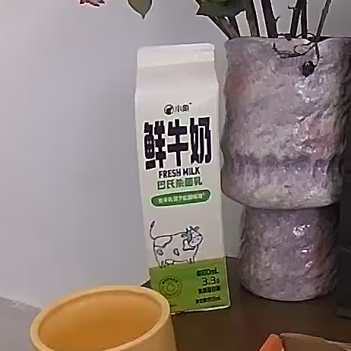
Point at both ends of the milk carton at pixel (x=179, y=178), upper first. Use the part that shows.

(x=179, y=44) and (x=191, y=312)

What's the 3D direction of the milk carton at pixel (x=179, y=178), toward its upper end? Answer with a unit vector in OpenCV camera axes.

[-0.07, -0.98, -0.18]

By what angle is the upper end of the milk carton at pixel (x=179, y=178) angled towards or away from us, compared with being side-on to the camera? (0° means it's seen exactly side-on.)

11° towards

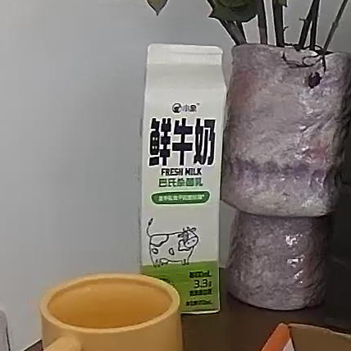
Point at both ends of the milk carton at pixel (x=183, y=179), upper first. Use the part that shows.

(x=190, y=44) and (x=186, y=313)

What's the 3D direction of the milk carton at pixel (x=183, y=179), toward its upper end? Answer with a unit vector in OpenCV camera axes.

[0.00, -0.99, -0.16]

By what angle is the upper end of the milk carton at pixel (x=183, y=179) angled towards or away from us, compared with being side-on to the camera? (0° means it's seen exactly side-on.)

10° towards

